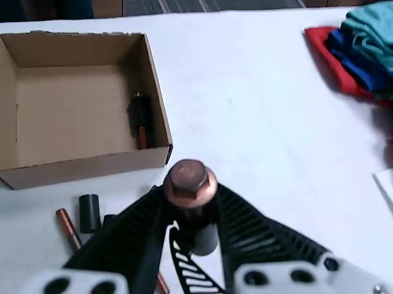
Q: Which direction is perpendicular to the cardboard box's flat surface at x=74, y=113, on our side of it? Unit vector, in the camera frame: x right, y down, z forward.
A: x=0.21, y=-0.44, z=-0.87
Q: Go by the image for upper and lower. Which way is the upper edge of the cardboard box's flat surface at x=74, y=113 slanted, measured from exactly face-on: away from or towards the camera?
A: away
